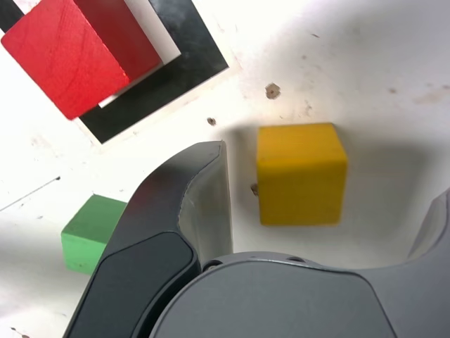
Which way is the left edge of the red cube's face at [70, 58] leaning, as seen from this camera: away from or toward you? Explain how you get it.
Normal (right, down, forward): x=-0.11, y=0.54, z=-0.84
Result: Away.
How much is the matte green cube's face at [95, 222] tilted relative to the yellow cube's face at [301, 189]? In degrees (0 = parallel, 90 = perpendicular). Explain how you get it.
Normal (right, down, forward): x=0.26, y=-0.79, z=-0.55
Other normal: x=-0.13, y=0.51, z=-0.85
Result: 88°.
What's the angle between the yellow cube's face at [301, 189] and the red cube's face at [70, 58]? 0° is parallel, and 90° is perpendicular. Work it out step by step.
Normal (right, down, forward): x=-0.13, y=0.51, z=-0.85
Other normal: x=-0.11, y=0.54, z=-0.84
Result: 2°.
